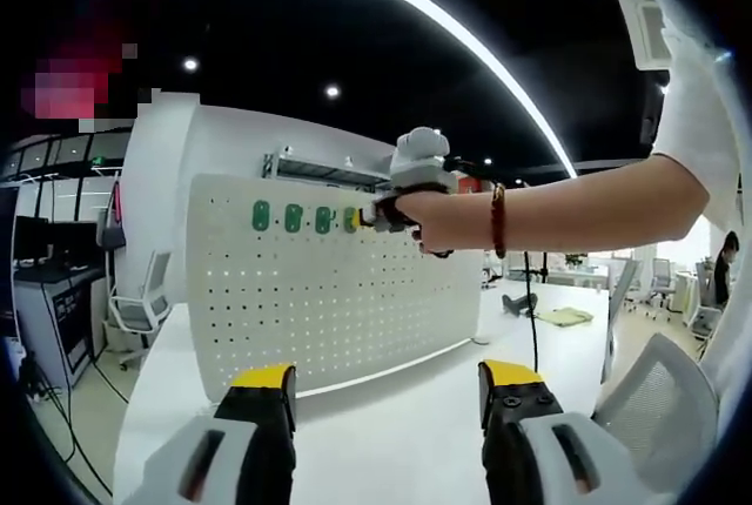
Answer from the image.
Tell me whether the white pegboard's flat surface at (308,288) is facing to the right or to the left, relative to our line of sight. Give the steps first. Normal (right, down, forward): [0.58, 0.06, -0.82]
Result: right
